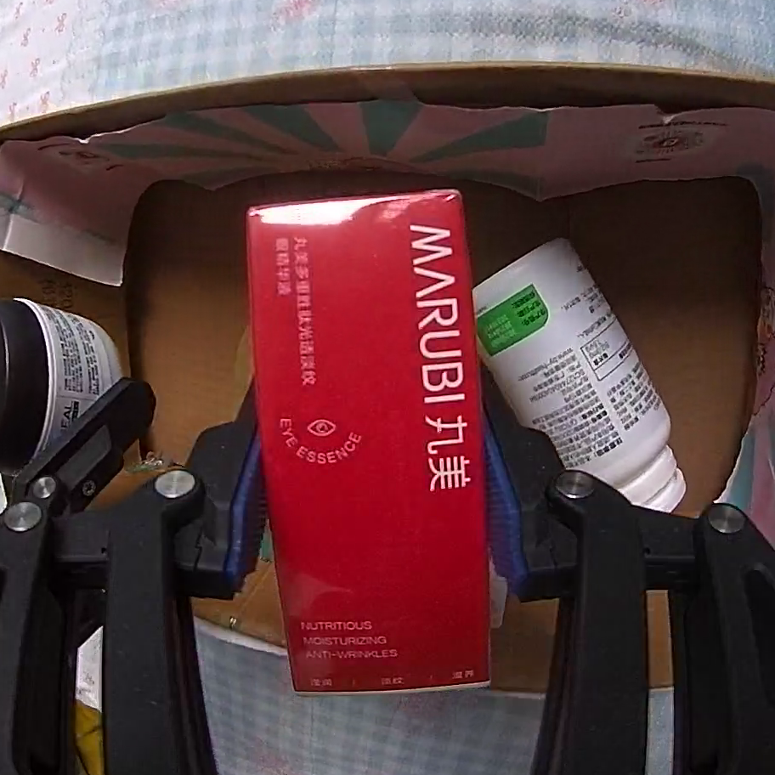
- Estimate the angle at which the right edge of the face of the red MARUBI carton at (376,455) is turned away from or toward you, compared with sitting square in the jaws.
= 2 degrees toward me
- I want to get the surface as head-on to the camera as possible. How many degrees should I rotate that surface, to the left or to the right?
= turn it 1 degree to the right
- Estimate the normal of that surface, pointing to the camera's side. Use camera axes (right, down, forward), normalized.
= (0.00, 0.07, -1.00)
